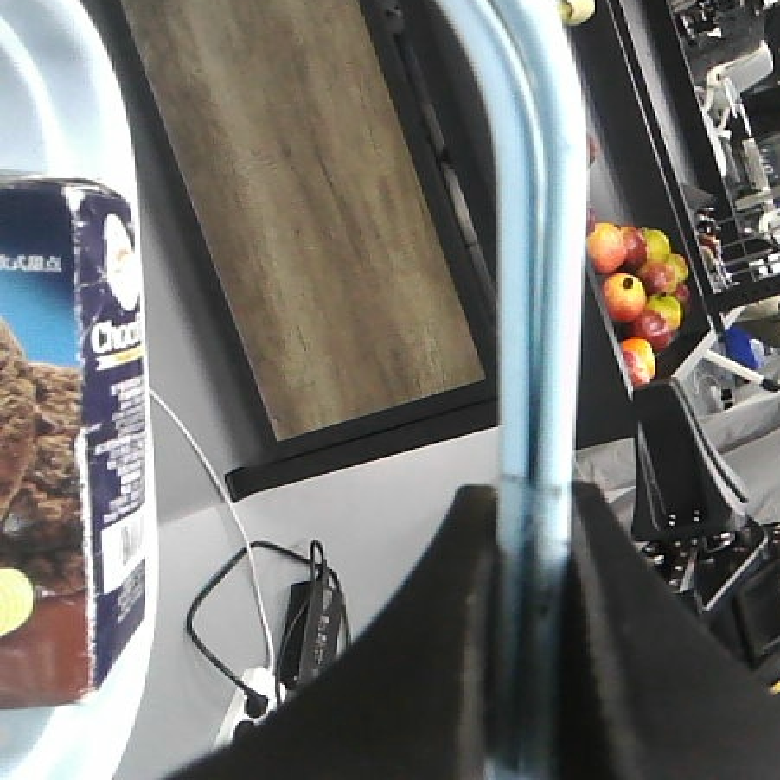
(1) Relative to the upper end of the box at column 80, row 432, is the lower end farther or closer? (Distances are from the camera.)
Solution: Farther
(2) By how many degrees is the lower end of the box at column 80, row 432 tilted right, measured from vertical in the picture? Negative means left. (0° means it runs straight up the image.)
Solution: 1
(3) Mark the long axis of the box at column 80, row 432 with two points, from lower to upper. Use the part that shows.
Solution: column 87, row 698 and column 75, row 180
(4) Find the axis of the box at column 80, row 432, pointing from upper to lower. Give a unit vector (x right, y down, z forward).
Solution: [0.00, 0.99, 0.17]
